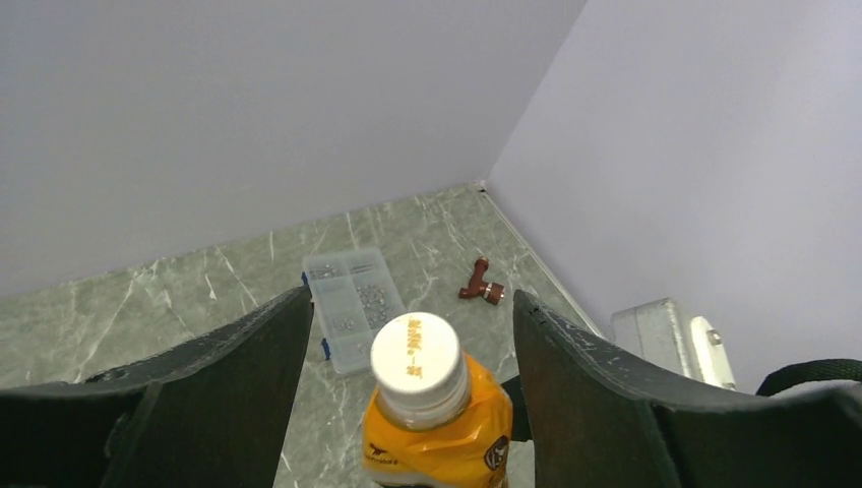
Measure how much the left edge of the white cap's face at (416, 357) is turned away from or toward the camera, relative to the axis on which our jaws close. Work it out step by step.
Normal (right, down, forward): [-0.18, -0.57, -0.80]
Line between the fingertips: [1.00, 0.01, 0.00]
Result: Away by 11°.
